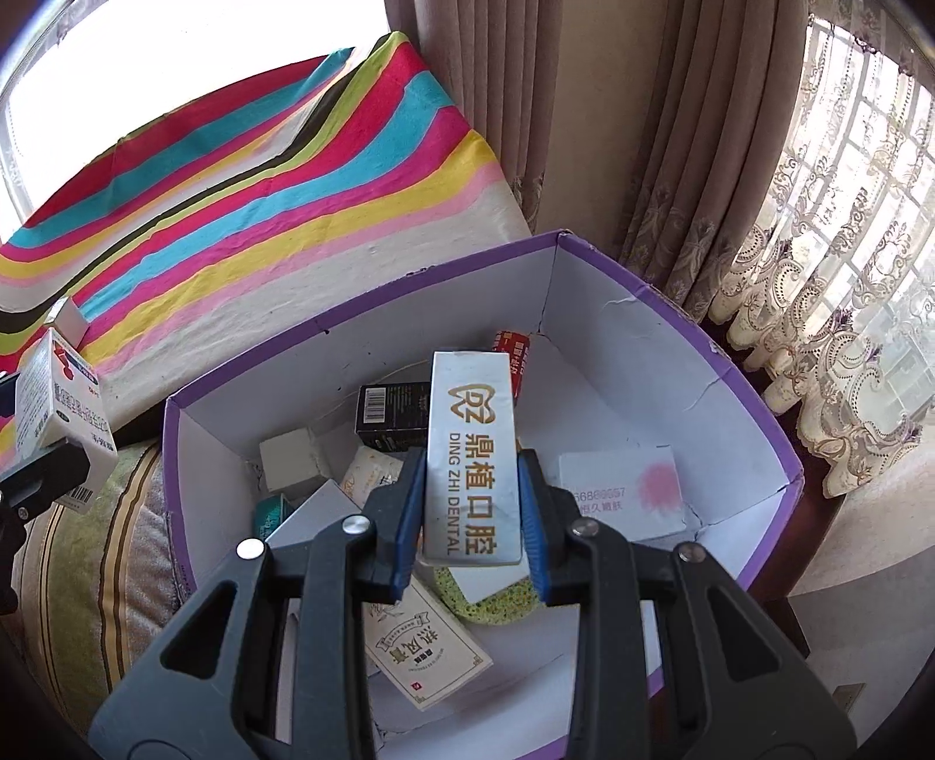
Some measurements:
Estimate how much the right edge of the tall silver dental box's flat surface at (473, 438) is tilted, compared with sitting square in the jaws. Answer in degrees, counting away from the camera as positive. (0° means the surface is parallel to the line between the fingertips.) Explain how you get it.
Normal (right, down, forward): (0.00, -0.57, -0.82)
Line between the fingertips: (1.00, 0.00, -0.01)
Result: 0
